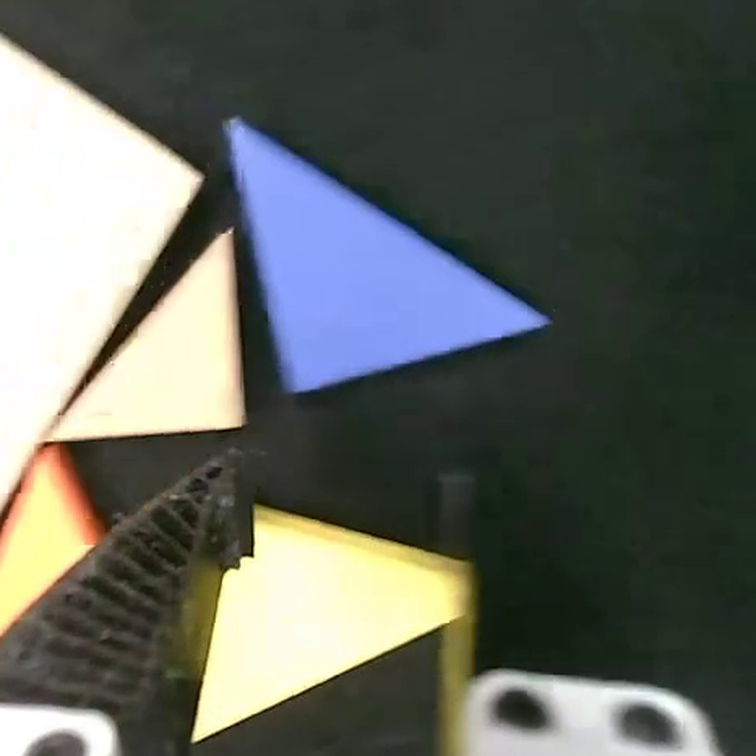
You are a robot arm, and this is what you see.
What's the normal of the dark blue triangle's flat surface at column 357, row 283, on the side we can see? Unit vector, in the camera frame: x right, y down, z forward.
[0.20, 0.24, -0.95]
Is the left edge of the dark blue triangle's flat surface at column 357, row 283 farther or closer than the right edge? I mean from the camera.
closer
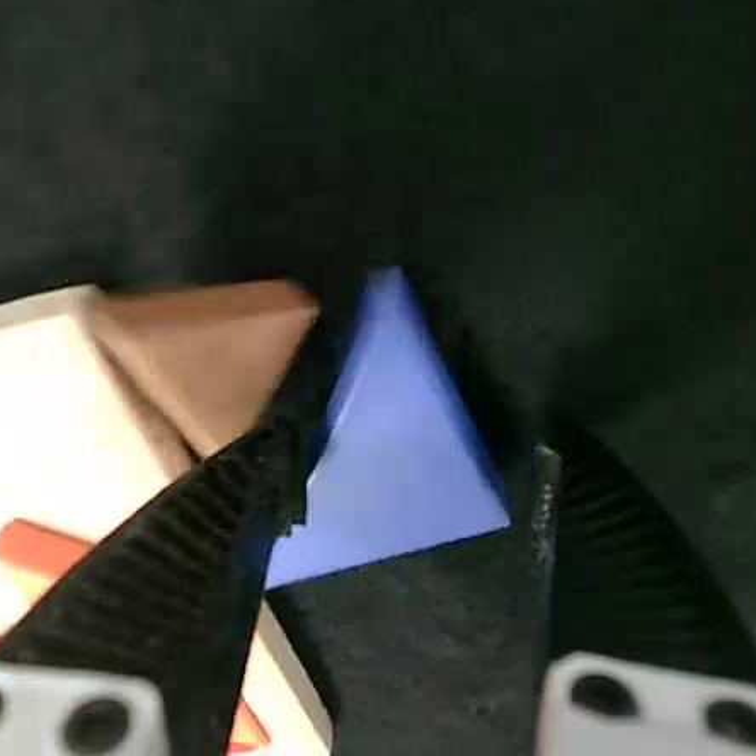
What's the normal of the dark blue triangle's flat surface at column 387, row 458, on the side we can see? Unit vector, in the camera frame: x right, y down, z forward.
[-0.01, 0.57, -0.82]
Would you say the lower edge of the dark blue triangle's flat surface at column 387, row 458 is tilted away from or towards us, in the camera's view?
away
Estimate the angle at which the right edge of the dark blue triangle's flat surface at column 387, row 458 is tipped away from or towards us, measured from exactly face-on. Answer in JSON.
{"direction": "none", "degrees": 0}
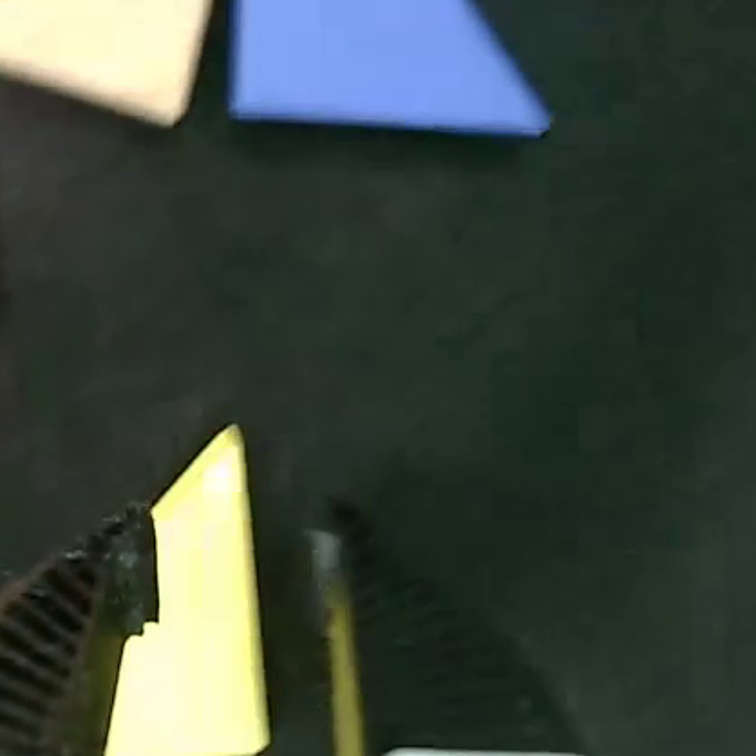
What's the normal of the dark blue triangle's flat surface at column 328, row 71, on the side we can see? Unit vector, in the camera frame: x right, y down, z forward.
[0.35, 0.34, -0.87]
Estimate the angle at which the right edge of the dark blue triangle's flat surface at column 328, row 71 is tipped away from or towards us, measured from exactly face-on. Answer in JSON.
{"direction": "away", "degrees": 18}
